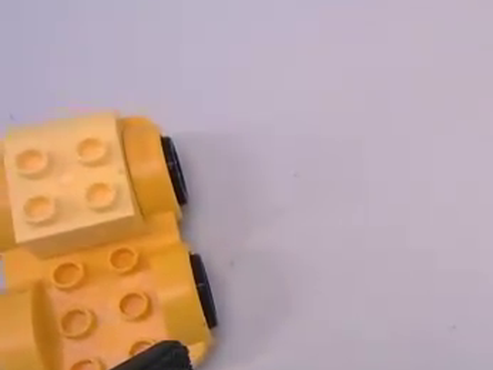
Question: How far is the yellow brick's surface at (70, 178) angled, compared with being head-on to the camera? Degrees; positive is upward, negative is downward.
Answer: 22

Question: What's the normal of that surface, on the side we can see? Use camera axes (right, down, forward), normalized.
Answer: [-0.01, -0.35, -0.94]

